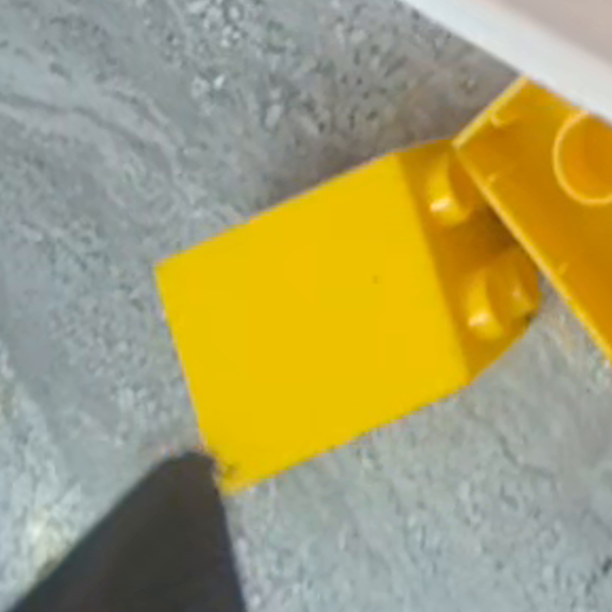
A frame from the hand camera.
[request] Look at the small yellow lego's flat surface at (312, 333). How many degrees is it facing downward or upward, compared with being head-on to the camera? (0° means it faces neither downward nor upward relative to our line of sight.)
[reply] 10 degrees down
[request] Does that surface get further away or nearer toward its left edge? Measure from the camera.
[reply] further away
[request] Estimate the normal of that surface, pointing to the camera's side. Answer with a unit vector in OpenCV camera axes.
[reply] [-0.40, 0.15, -0.91]
